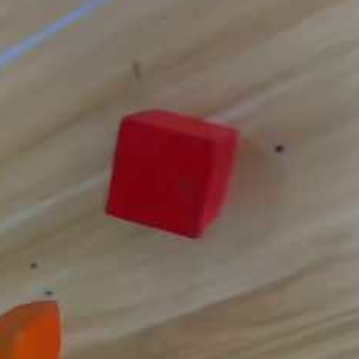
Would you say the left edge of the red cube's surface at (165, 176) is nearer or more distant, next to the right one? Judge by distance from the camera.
more distant
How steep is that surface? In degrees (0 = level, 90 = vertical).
1°
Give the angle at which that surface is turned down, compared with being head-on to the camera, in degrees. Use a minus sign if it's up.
11
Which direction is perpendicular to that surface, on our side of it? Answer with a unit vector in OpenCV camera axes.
(-0.25, 0.19, -0.95)
